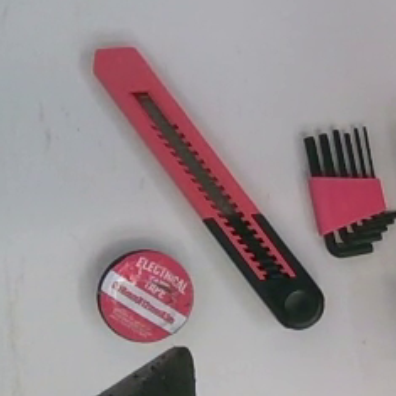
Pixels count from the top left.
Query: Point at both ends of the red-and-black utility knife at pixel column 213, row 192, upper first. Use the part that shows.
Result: column 103, row 46 and column 313, row 323
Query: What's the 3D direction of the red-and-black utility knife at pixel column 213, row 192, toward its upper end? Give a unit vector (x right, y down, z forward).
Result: (-0.58, -0.79, 0.21)
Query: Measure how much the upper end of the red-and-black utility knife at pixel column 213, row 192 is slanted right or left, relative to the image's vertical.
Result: left by 37°
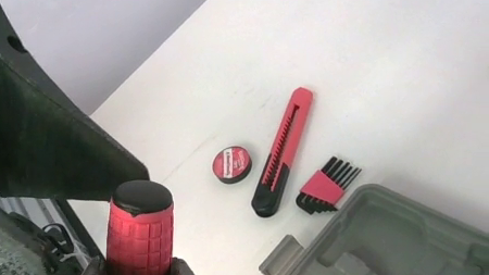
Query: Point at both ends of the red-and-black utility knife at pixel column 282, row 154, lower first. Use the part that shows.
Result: column 261, row 216 and column 304, row 88
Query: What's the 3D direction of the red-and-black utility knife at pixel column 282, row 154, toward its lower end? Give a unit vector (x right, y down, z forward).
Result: (-0.28, 0.77, -0.57)
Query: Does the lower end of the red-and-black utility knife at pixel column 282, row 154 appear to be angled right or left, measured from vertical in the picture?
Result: left
